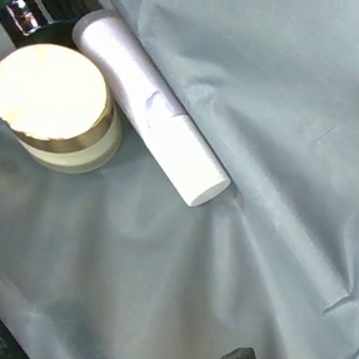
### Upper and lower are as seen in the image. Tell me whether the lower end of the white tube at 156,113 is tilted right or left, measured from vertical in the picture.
Right

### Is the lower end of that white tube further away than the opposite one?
Nope

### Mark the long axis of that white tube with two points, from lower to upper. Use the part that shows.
212,199 and 91,13

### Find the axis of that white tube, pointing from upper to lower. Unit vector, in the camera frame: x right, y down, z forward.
x=0.51, y=0.84, z=-0.21

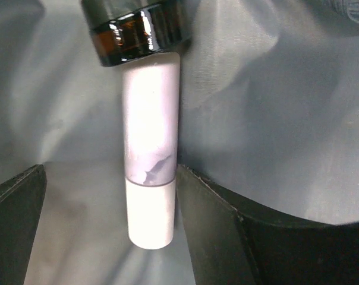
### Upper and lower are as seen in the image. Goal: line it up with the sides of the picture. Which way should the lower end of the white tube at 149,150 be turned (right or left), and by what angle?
0°

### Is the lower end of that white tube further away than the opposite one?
Yep

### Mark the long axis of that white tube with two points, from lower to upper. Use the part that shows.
148,249 and 149,53

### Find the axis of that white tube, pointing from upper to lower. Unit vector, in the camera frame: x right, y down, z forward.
x=-0.05, y=0.93, z=0.37

